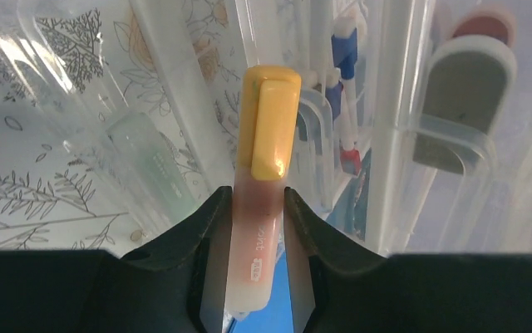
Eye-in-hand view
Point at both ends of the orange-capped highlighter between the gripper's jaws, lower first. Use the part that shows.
<246, 313> and <274, 65>
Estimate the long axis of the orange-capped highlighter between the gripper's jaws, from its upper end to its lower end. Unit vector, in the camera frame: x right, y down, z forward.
x=-0.10, y=0.89, z=0.45
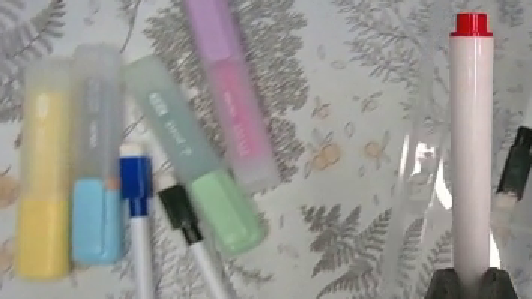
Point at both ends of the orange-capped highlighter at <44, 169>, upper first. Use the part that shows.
<47, 56> and <41, 280>
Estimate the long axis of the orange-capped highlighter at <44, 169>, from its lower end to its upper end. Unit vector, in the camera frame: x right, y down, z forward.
x=0.01, y=-0.98, z=0.17
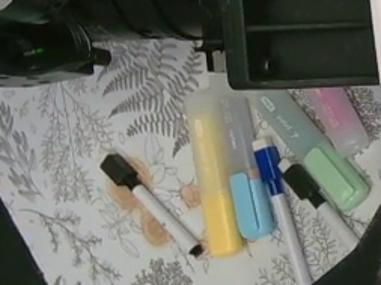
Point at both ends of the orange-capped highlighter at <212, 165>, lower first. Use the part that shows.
<223, 256> and <200, 75>
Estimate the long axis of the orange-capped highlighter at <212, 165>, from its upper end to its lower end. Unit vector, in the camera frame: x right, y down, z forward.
x=0.11, y=0.98, z=-0.18
